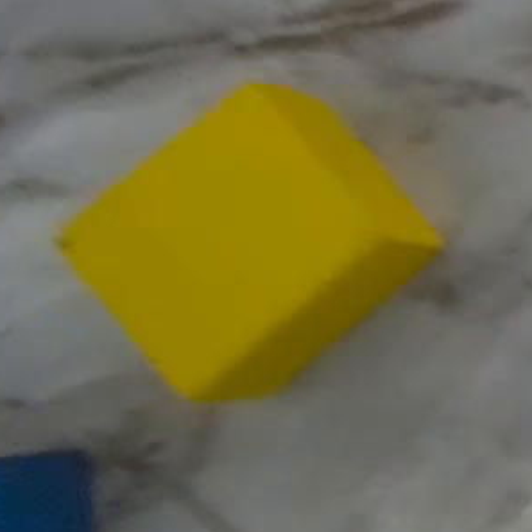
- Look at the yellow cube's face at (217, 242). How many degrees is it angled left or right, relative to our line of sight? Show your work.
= Normal (right, down, forward): x=-0.58, y=-0.07, z=-0.81
Result: Left by 37 degrees.
